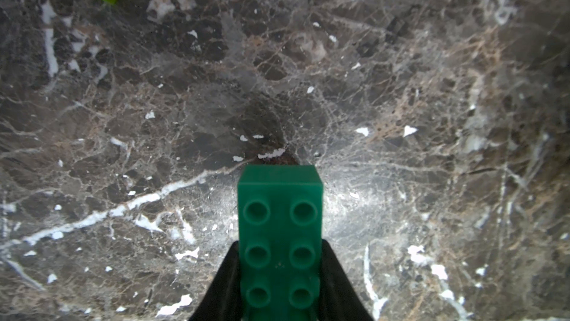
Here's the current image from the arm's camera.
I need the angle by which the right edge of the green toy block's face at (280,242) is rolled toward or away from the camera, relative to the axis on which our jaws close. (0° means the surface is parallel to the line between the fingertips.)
toward by 1 degree

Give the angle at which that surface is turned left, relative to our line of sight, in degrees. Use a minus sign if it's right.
-1

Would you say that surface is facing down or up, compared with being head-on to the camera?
down

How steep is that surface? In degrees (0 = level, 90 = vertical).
4 degrees

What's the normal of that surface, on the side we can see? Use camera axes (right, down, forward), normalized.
(0.03, 0.24, -0.97)

